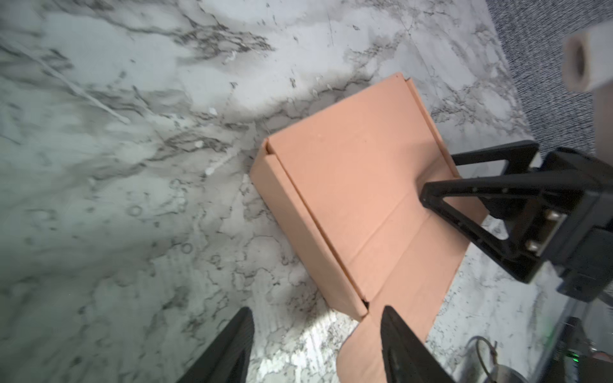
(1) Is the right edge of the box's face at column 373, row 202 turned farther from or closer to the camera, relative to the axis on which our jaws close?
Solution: farther from the camera
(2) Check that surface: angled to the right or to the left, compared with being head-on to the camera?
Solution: to the right
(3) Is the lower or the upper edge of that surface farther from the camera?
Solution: the upper edge
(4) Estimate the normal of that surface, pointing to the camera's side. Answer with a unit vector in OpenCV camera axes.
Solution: (0.45, -0.22, -0.86)
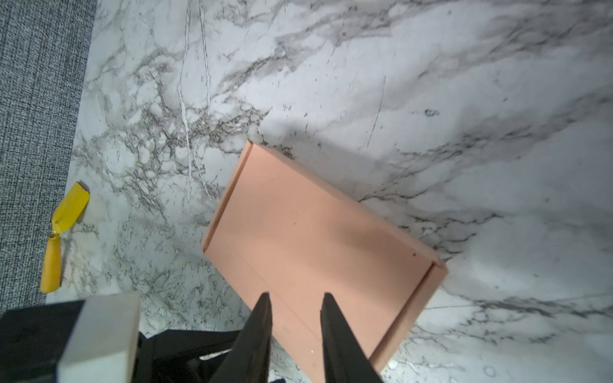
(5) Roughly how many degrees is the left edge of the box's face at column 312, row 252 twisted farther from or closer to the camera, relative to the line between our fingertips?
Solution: farther from the camera by 27°
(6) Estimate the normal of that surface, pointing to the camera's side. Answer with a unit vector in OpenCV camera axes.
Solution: (-0.42, -0.03, -0.91)
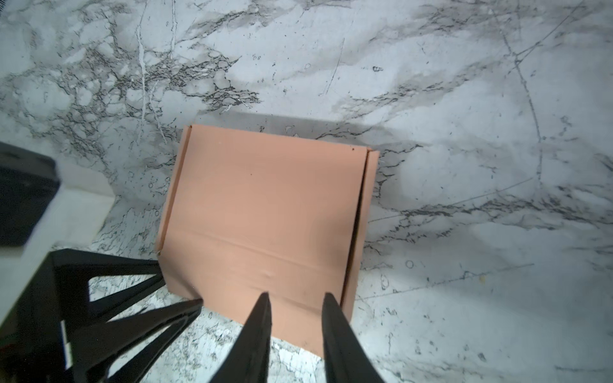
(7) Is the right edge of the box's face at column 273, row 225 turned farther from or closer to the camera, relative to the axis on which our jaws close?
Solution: closer to the camera
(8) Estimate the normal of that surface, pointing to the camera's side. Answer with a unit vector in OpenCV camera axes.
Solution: (-0.25, -0.08, -0.97)
